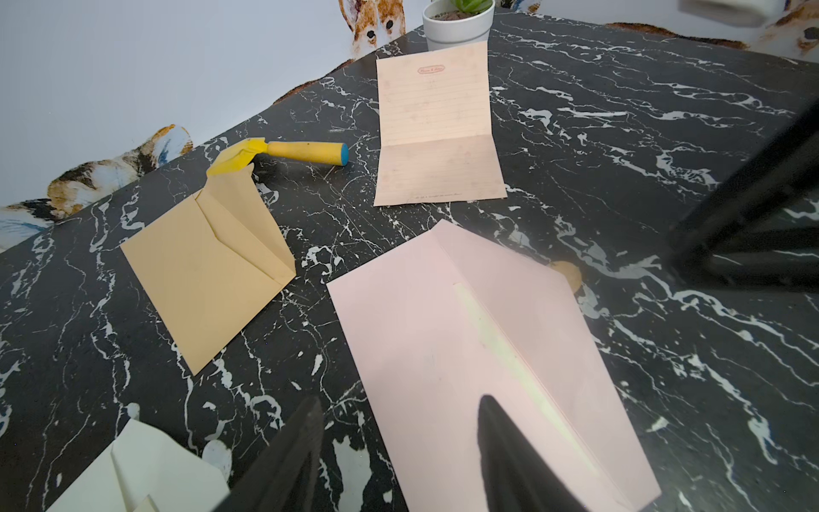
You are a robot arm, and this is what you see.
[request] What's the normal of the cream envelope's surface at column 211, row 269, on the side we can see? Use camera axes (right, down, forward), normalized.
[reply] [-0.13, -0.55, -0.82]
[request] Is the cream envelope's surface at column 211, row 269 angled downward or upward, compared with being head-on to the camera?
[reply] Up.
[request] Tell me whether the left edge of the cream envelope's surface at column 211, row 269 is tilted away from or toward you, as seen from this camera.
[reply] Away.
